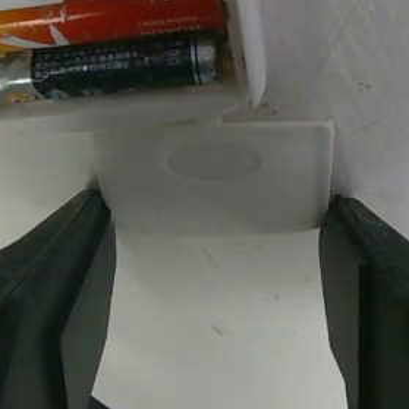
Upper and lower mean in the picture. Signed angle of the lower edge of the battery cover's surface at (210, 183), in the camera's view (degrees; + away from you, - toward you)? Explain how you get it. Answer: Normal (right, down, forward): x=-0.07, y=0.68, z=-0.73
Result: 41
